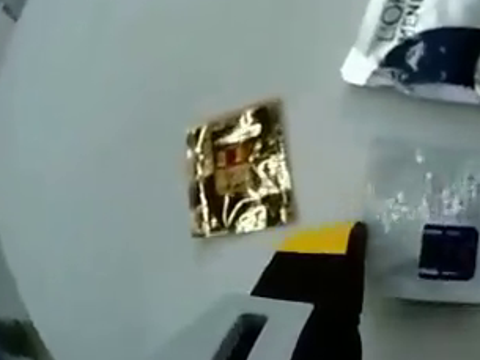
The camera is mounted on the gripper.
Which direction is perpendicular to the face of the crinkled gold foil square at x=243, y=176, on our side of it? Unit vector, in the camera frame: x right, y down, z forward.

[-0.57, -0.15, -0.81]

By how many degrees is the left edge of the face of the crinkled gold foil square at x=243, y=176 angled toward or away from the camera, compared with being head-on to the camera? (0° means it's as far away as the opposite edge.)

away by 34°

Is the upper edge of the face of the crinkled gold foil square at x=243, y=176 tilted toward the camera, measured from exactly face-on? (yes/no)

no

